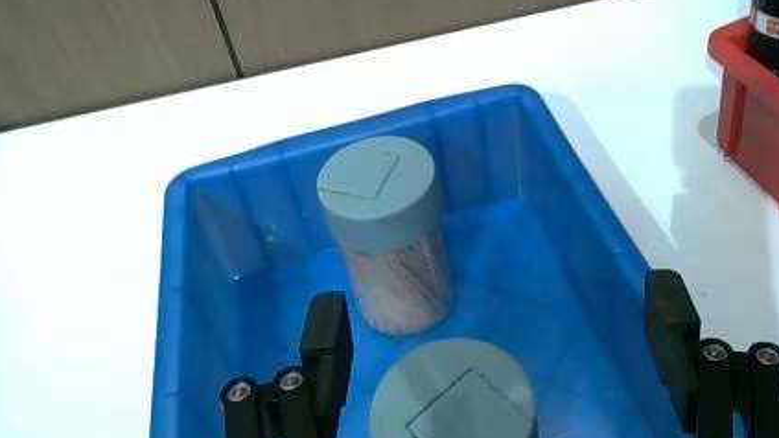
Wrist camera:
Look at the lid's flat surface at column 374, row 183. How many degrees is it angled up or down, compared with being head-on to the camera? Up by 45 degrees
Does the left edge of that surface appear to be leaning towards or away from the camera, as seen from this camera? Away from the camera
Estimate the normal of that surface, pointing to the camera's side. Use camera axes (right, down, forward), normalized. [-0.12, -0.67, -0.73]
